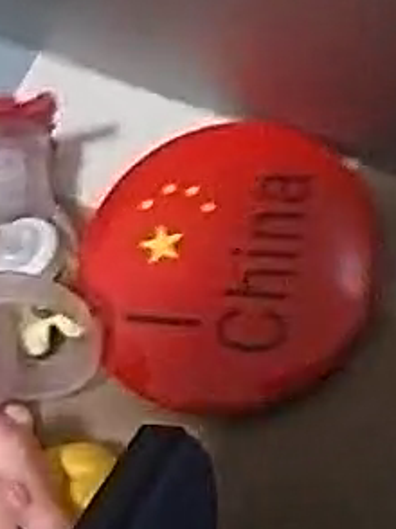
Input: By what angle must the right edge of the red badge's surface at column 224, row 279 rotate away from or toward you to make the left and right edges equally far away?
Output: Turn it away from me by 17 degrees.
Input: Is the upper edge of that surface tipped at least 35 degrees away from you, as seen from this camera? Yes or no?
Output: No.
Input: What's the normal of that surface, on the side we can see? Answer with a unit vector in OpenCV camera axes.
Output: [-0.29, -0.39, -0.87]
